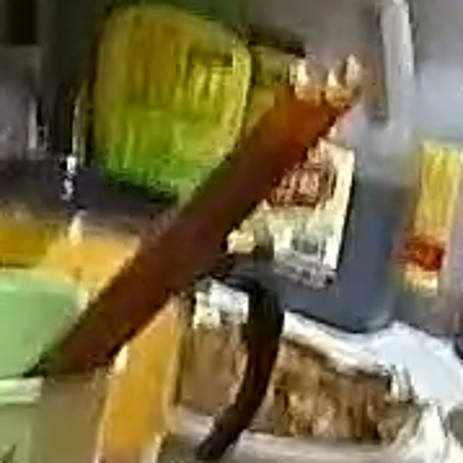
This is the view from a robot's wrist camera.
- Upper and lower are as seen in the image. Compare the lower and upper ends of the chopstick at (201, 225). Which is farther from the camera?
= lower
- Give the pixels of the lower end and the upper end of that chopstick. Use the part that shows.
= (47, 387) and (351, 61)
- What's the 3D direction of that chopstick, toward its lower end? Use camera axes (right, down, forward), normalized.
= (-0.63, 0.63, 0.46)
